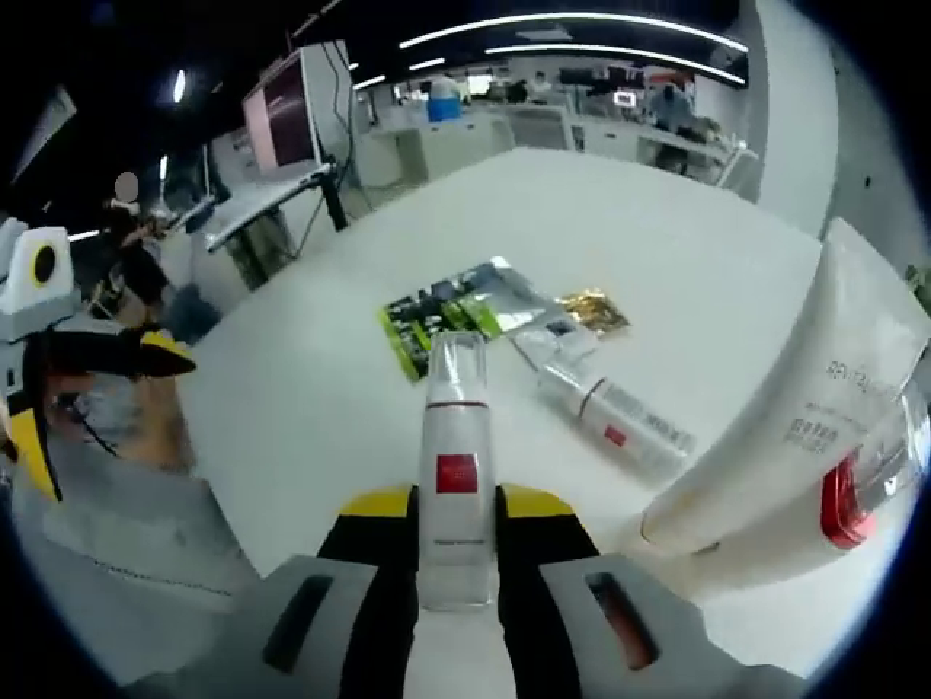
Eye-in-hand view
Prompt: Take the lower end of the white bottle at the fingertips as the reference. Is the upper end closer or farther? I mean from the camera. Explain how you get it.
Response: Ends: upper x=458, y=332; lower x=453, y=610
Axis, lower to upper (right, down, forward): x=0.00, y=-0.78, z=0.63
Result: Farther

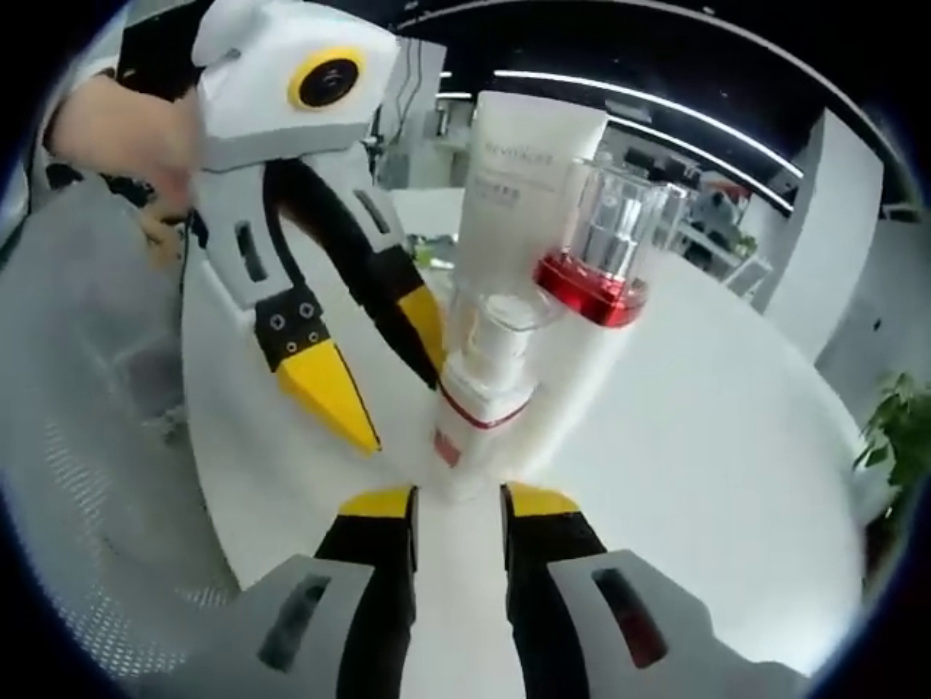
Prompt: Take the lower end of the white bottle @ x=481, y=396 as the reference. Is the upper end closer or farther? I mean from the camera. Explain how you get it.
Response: Ends: upper x=515, y=296; lower x=445, y=496
Axis, lower to upper (right, down, forward): x=0.22, y=-0.82, z=-0.52
Result: Closer

